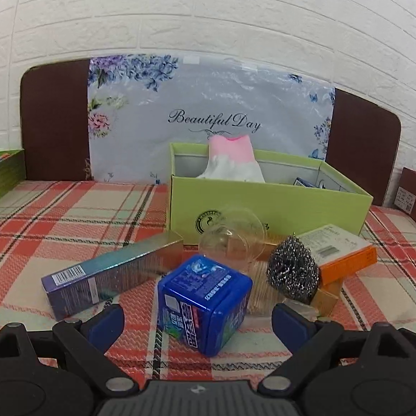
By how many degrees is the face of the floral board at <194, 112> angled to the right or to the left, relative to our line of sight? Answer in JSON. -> {"direction": "right", "degrees": 2}
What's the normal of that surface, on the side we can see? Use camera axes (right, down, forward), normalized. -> x=0.08, y=0.40, z=-0.91
